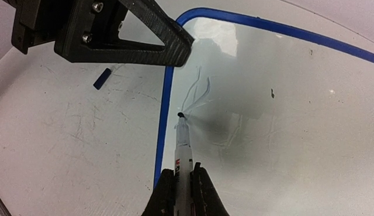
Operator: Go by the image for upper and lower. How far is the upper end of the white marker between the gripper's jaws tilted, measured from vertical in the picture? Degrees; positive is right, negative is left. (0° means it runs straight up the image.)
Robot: -1
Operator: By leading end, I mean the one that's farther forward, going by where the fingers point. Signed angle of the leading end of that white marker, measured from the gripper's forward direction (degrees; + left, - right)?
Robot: 0
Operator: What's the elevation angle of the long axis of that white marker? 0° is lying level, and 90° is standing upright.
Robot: 34 degrees.
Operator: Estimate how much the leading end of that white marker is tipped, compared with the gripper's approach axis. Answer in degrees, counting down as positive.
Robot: 8
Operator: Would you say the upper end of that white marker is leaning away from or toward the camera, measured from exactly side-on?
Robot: Away from the camera.
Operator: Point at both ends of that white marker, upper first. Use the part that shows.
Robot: <182, 112> and <184, 215>
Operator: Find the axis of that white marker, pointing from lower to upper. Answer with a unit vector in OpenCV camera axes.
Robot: x=-0.03, y=-0.46, z=0.89
